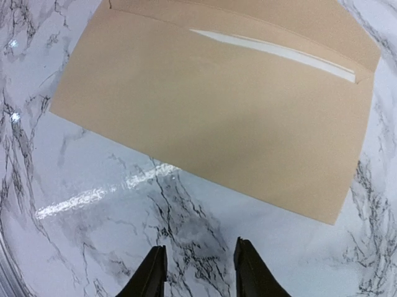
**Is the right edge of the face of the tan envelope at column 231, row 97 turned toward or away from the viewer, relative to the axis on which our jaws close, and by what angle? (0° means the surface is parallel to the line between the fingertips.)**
toward by 8 degrees

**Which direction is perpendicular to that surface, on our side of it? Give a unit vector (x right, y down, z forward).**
[-0.11, -0.02, -0.99]

